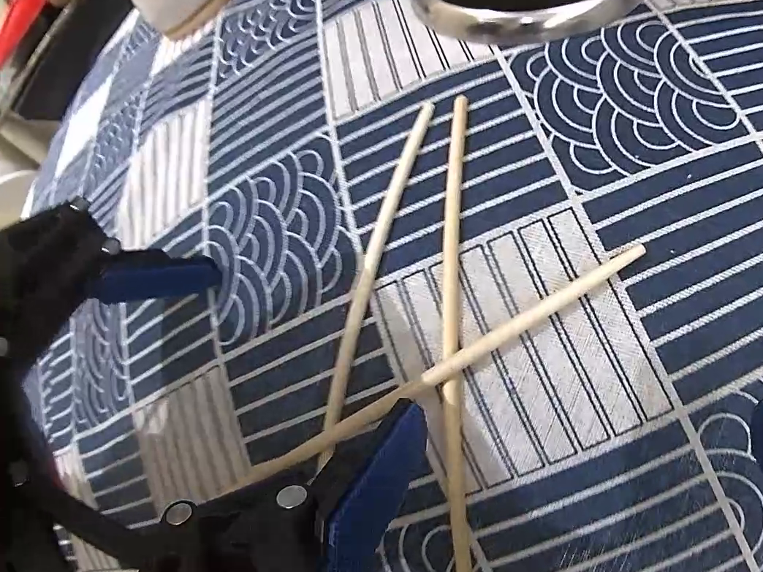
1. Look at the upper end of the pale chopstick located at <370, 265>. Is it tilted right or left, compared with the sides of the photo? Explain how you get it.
Ends: upper <431, 102>; lower <329, 432>
Result: Right.
